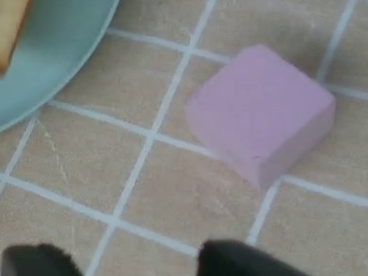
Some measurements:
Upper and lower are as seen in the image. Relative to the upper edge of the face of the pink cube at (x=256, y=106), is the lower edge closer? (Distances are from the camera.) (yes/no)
yes
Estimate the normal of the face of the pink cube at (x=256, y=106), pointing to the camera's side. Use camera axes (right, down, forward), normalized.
(-0.10, -0.33, -0.94)
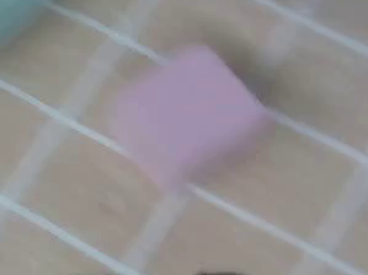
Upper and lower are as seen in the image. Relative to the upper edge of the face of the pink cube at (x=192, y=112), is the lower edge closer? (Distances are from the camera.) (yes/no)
yes
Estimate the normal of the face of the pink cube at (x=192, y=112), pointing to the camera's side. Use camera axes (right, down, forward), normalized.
(0.15, -0.36, -0.92)
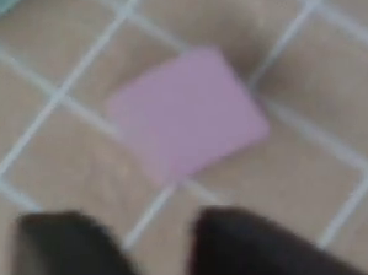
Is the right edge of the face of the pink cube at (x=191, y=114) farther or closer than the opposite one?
farther
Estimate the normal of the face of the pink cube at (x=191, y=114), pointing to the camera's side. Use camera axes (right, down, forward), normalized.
(0.17, -0.15, -0.97)
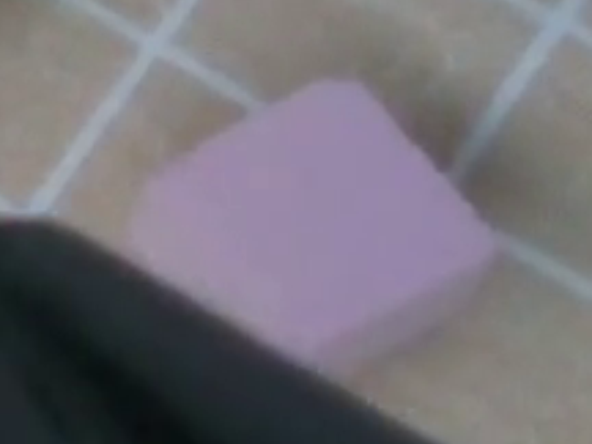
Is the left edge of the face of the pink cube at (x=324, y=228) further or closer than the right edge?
closer
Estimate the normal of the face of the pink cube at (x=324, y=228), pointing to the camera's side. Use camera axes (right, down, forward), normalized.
(0.17, -0.36, -0.92)
